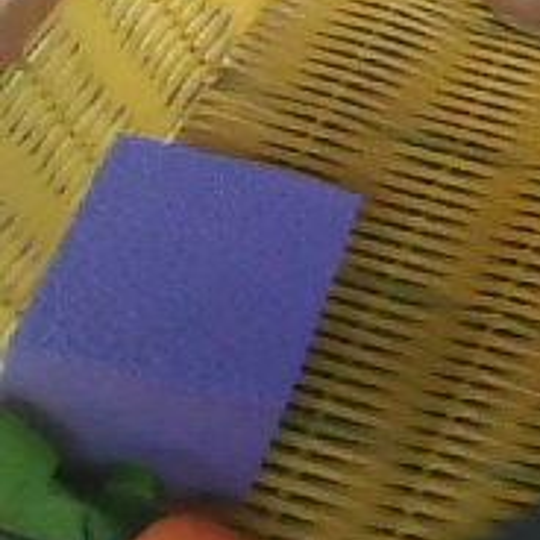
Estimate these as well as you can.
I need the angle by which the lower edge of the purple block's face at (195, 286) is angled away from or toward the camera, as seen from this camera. toward by 27 degrees
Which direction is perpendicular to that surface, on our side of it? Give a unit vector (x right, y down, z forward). [0.12, -0.46, -0.88]
